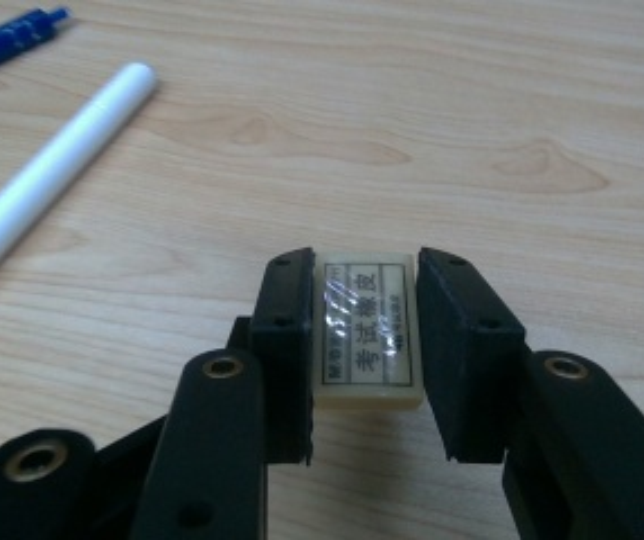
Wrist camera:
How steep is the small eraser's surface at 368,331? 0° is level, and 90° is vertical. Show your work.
Normal (right, down, forward): (0.04, -0.53, -0.85)
Up: (0.00, -0.52, -0.85)
Result: 2 deg
